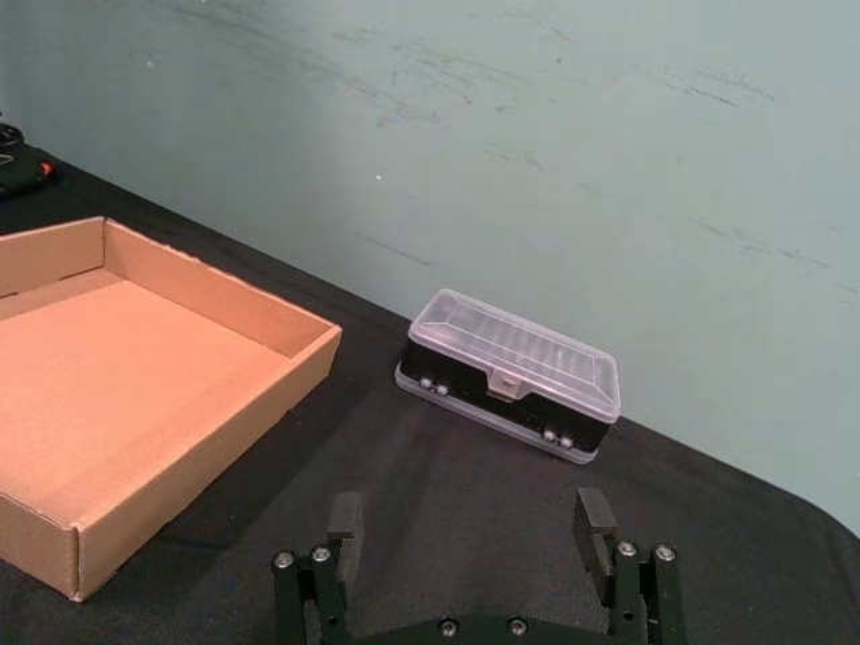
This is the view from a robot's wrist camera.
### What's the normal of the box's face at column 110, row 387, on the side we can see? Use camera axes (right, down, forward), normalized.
(0.31, -0.85, -0.44)

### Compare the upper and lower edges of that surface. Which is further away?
upper

